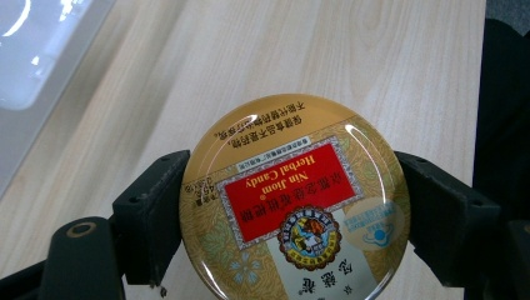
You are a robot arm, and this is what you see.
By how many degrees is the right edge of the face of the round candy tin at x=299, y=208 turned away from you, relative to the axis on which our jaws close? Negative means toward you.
1
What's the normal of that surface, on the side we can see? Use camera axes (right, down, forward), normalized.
[0.01, -0.19, -0.98]
